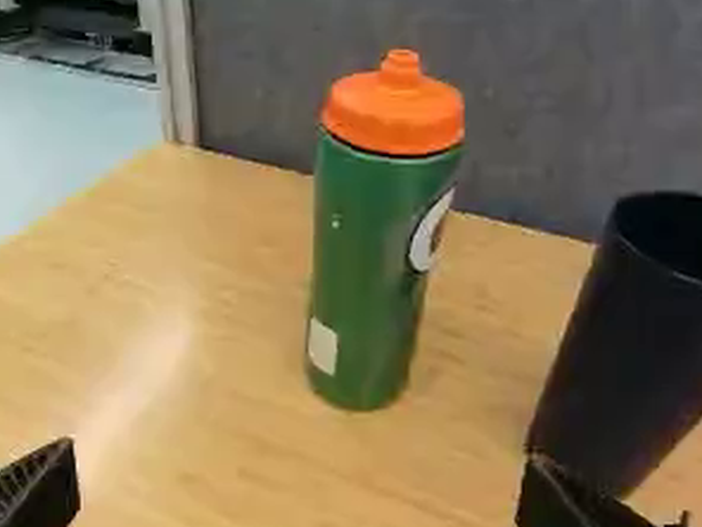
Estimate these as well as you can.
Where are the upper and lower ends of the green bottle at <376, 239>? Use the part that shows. <406, 50> and <349, 408>
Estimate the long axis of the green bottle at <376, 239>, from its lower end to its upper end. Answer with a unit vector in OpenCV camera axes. [0.11, -0.84, -0.53]
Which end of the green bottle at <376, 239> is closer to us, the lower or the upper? Upper.
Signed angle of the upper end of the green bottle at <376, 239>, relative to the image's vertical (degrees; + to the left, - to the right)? -9
